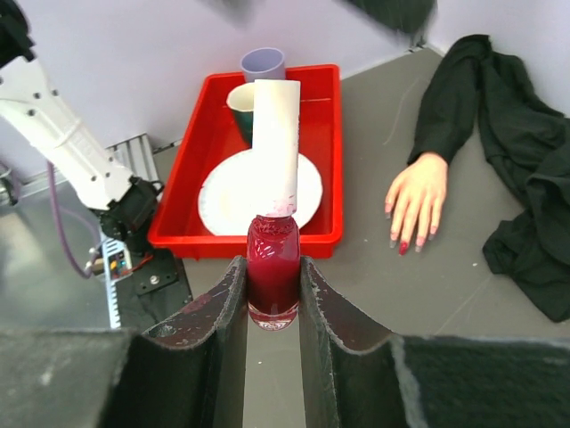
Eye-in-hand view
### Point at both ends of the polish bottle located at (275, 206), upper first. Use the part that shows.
(277, 80) and (273, 330)

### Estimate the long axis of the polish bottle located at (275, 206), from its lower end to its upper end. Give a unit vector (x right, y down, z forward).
(0.02, -0.98, -0.22)

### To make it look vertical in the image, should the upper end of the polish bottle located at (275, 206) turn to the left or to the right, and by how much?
turn it 1 degree left

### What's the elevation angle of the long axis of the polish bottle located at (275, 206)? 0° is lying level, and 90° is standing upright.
48 degrees

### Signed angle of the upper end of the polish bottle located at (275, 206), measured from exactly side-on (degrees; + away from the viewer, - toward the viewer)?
-13

